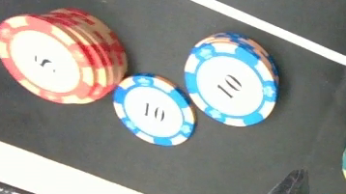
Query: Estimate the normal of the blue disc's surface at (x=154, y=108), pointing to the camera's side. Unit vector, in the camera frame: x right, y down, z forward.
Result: (-0.45, 0.49, -0.75)
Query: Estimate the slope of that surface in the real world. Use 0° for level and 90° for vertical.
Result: 1°.
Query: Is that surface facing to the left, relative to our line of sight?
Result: Yes.
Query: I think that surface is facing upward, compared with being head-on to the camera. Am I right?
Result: No.
